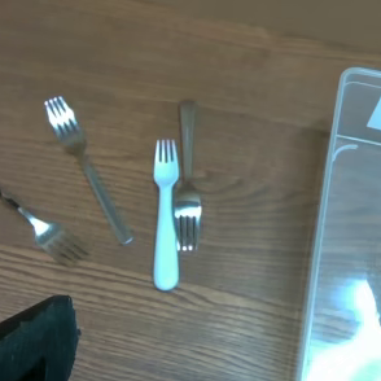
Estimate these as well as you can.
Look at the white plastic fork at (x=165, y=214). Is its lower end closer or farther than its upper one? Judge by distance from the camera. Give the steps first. Ends: lower (x=165, y=291); upper (x=166, y=140)
Axis, upper to lower (right, down, forward): (0.03, 0.86, -0.51)
Result: closer
